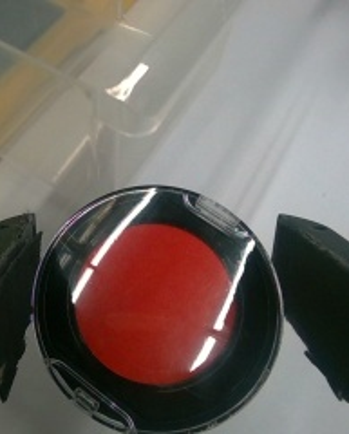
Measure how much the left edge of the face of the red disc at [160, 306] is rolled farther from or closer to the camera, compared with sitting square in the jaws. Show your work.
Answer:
Normal (right, down, forward): x=0.13, y=-0.40, z=-0.91
Line between the fingertips: x=0.99, y=0.00, z=0.13
Result: 0°.
